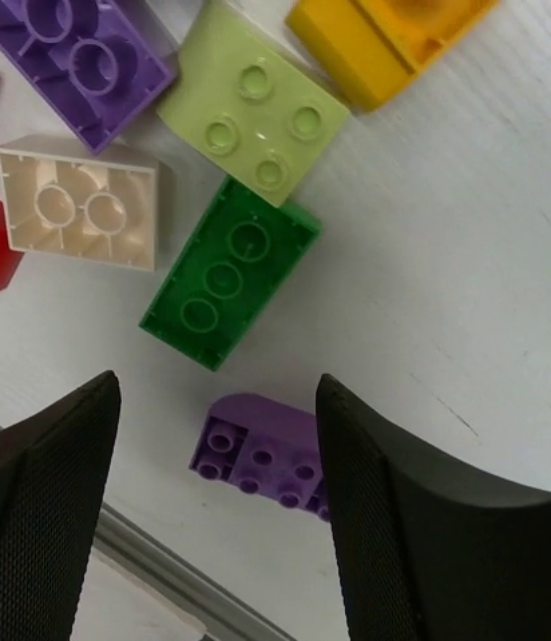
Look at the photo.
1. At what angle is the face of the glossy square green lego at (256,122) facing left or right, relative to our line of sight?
Left by 10°
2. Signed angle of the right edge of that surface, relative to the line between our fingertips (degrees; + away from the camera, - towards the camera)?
-11
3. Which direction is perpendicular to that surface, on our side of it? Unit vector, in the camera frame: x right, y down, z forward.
[-0.14, 0.46, -0.88]
